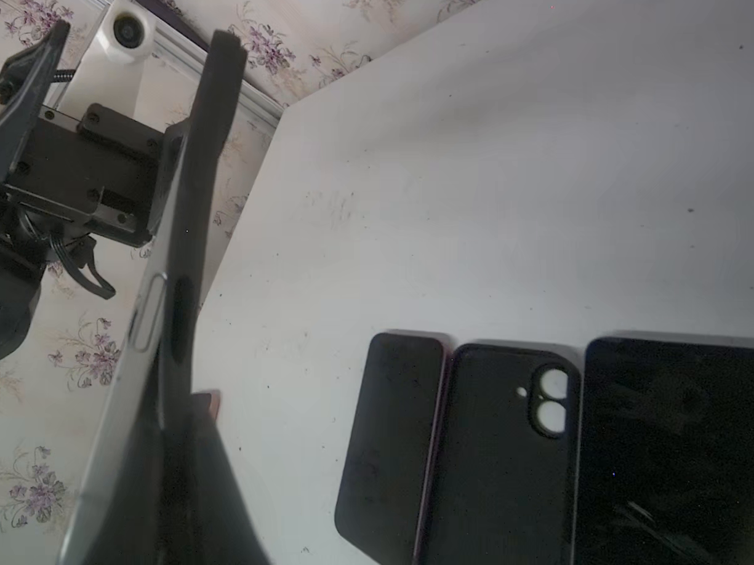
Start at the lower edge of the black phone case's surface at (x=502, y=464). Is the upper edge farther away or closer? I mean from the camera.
Farther away.
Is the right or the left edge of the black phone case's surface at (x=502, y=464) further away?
Left.
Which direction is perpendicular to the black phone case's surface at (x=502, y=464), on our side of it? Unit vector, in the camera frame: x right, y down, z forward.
x=-0.65, y=-0.42, z=-0.64
